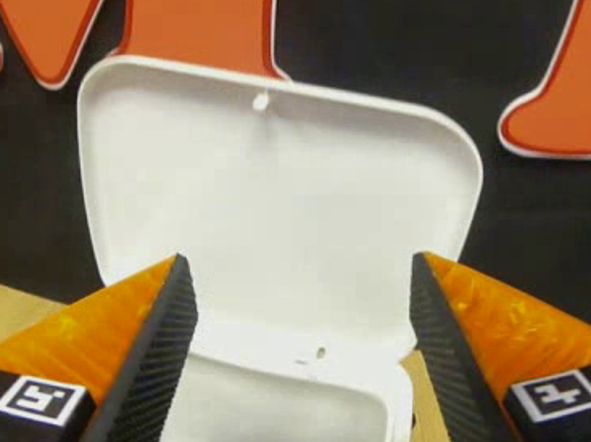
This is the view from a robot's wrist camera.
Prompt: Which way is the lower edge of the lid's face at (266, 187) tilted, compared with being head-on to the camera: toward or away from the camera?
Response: away from the camera

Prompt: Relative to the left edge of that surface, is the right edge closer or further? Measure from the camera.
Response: closer

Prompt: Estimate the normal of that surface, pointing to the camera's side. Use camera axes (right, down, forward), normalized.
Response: x=-0.21, y=0.63, z=-0.74

